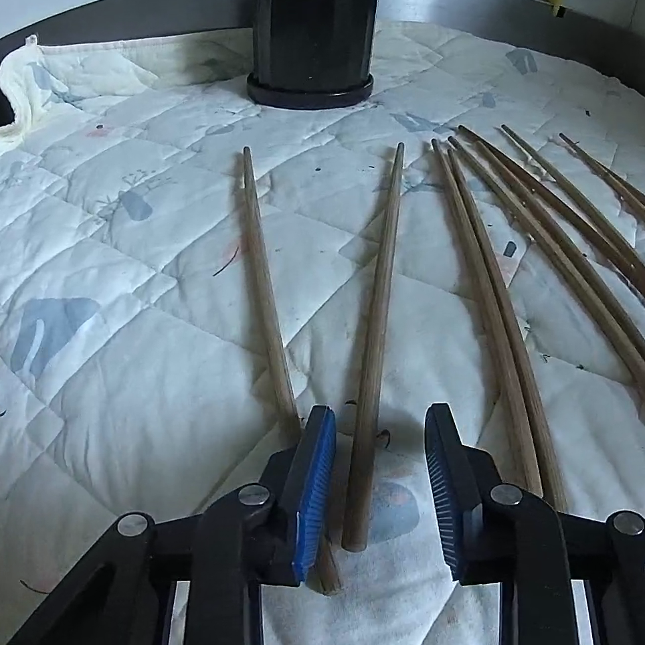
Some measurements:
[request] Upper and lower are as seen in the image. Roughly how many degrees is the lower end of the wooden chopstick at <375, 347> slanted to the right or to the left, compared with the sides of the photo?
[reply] 7° left
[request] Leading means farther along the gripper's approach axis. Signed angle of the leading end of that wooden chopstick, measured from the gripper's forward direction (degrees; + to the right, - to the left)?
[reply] 6
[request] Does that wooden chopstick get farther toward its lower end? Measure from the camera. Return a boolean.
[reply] false
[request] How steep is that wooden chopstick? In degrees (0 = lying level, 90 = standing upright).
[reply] 0°
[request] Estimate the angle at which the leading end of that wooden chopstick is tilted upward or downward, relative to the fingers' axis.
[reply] 33° up
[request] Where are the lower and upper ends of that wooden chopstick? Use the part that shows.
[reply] <350, 551> and <399, 142>
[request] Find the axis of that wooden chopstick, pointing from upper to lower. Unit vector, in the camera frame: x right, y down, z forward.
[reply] x=-0.18, y=0.77, z=-0.62
